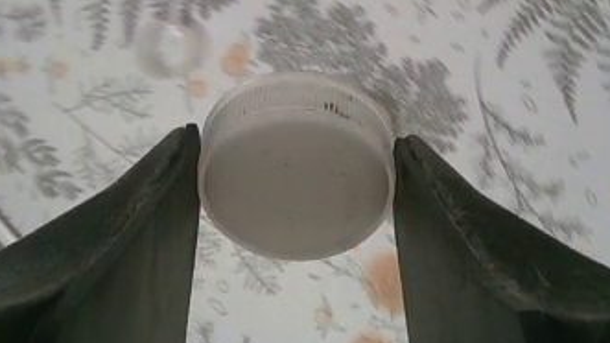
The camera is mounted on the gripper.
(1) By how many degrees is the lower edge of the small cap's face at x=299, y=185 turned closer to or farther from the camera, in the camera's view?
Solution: farther by 37°
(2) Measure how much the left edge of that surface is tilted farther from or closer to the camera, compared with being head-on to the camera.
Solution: farther by 2°
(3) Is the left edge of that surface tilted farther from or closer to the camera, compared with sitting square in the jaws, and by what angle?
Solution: farther by 1°
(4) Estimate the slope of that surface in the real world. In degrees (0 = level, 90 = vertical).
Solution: 34°
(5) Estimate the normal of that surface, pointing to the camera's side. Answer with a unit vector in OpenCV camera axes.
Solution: x=-0.02, y=0.59, z=-0.81
